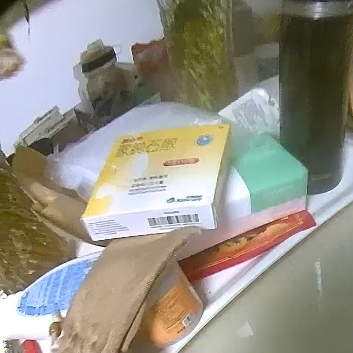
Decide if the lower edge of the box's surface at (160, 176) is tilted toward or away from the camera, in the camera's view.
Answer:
toward
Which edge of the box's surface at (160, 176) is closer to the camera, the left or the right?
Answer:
right
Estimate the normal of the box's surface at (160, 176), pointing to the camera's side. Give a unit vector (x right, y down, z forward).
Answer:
x=-0.21, y=-0.73, z=-0.65
